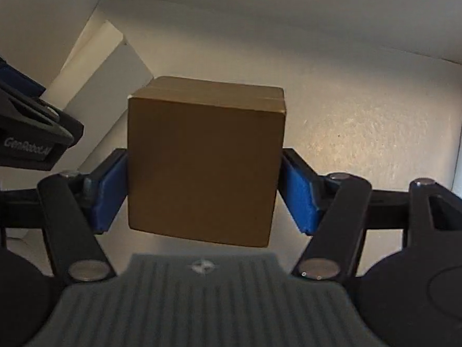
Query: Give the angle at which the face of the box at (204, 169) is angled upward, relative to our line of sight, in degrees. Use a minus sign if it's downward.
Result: -23
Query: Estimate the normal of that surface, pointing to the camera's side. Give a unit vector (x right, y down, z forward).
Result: x=-0.06, y=0.39, z=-0.92
